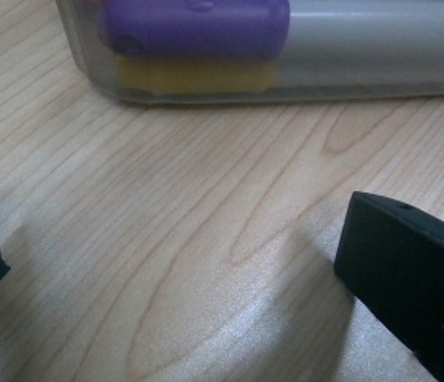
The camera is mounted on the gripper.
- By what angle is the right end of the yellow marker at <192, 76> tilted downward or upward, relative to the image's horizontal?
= 0°.
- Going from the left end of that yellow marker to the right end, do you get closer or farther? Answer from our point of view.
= Farther.
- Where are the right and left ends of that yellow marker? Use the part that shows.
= <274, 77> and <115, 76>
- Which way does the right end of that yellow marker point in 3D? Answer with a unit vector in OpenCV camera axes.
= [0.97, 0.00, 0.23]
